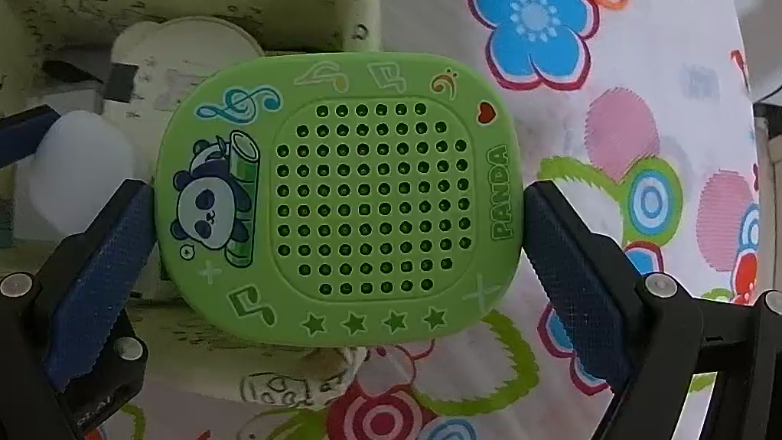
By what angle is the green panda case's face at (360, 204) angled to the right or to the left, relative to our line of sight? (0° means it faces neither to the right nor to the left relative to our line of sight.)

Right by 2°

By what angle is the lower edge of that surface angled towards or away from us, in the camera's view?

Away by 1°

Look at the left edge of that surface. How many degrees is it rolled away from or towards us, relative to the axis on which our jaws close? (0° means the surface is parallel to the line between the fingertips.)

0°

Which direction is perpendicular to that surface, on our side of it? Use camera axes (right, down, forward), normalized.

(0.10, 0.04, -0.99)

